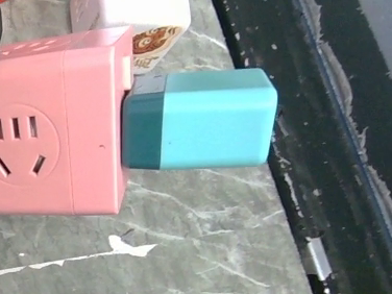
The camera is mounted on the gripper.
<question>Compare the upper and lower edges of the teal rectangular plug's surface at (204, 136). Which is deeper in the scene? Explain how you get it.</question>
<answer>Normal (right, down, forward): x=0.12, y=0.24, z=-0.96
Result: The lower edge.</answer>
